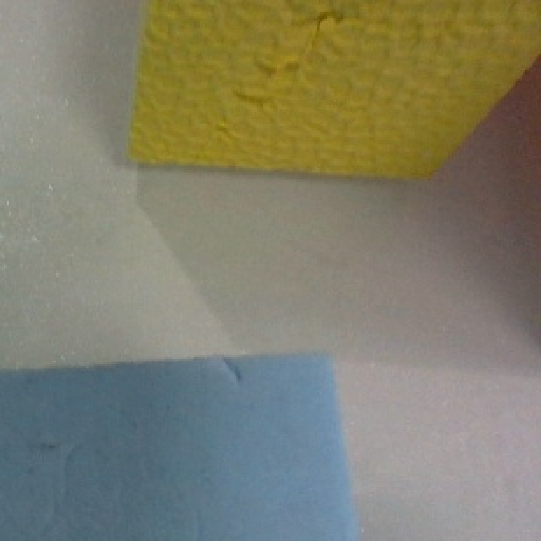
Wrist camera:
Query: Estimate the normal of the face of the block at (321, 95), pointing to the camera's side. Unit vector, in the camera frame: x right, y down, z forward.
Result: x=-0.07, y=0.91, z=-0.40
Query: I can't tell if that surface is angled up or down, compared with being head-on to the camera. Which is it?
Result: Down.
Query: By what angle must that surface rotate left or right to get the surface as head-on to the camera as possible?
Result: Turn it right by 1°.
